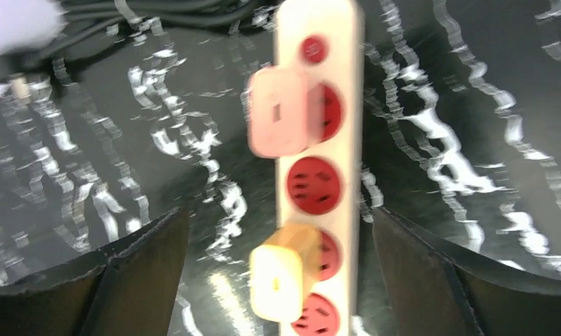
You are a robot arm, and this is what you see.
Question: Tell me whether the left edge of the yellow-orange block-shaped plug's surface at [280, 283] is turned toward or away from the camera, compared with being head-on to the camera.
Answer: away

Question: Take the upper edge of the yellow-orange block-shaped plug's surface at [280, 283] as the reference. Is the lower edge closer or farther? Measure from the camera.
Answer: farther

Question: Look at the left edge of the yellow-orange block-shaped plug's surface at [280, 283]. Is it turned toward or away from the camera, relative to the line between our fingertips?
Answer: away

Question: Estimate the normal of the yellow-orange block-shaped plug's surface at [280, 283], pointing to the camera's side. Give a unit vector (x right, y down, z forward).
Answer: x=-0.30, y=0.15, z=-0.94

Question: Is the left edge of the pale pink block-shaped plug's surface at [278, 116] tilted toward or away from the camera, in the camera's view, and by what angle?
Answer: away by 17°

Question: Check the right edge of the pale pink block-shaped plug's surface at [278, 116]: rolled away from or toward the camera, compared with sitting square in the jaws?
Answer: toward

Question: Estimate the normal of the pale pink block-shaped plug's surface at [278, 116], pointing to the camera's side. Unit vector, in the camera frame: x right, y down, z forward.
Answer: x=-0.29, y=0.18, z=-0.94

